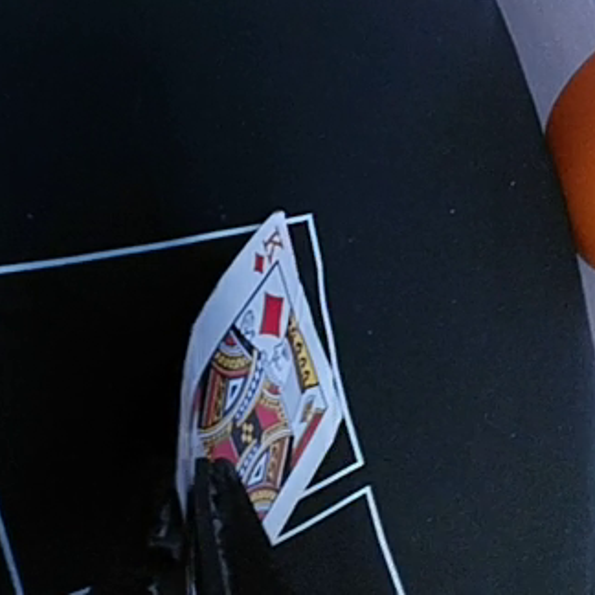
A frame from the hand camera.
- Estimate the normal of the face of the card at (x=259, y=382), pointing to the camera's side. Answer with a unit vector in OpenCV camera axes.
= [0.71, -0.05, -0.70]
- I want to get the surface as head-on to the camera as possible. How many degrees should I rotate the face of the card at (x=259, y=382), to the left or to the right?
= Turn it to the left by 42 degrees.
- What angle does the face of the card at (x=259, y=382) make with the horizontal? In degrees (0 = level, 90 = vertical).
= 9 degrees.
